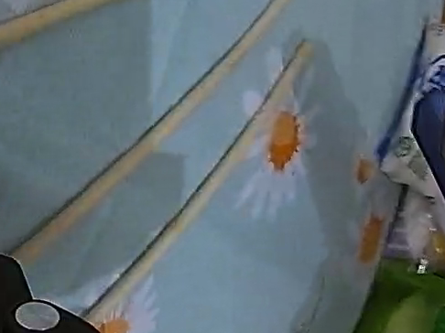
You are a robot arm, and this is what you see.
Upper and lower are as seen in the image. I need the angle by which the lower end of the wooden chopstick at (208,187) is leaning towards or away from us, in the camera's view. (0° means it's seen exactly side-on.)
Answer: towards by 29°
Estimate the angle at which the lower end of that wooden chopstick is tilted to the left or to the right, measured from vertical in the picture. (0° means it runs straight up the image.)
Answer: left by 38°
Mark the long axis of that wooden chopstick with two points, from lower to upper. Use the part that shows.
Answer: (91,319) and (308,42)
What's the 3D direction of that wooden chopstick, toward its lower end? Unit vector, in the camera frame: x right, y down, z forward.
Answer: (-0.55, 0.68, -0.48)
